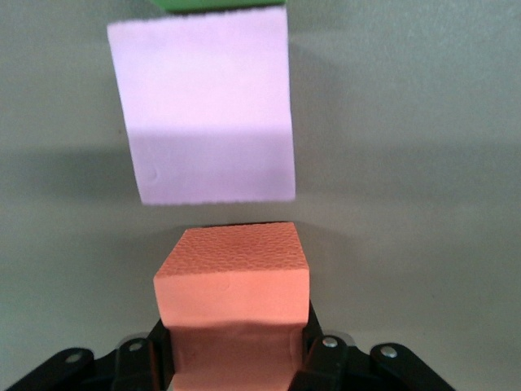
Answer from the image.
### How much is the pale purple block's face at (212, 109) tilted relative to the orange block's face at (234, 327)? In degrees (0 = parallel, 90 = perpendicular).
6 deg

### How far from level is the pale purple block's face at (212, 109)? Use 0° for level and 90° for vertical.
4 deg

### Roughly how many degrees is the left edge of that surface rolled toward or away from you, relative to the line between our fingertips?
away from me by 1 deg

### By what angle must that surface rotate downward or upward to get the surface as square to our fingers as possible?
turn it upward by 14 deg

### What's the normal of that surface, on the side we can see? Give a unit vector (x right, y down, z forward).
(-0.02, 0.36, -0.93)

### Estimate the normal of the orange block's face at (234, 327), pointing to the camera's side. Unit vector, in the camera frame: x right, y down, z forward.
(0.03, 0.26, -0.96)

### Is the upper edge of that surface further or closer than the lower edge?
closer

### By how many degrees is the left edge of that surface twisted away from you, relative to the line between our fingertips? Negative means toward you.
-1

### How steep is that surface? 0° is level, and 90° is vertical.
6 deg

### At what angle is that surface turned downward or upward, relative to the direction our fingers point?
downward by 9 deg

